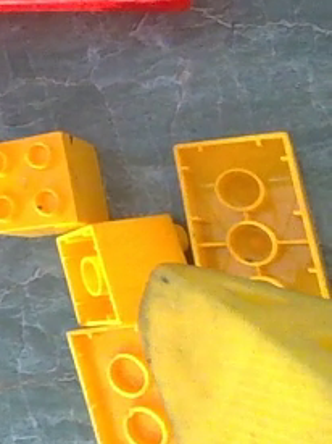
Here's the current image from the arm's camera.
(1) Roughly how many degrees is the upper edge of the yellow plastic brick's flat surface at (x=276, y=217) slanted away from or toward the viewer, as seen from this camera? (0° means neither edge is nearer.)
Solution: 1° away
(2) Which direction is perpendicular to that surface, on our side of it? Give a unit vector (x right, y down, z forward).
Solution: x=-0.22, y=-0.01, z=-0.98
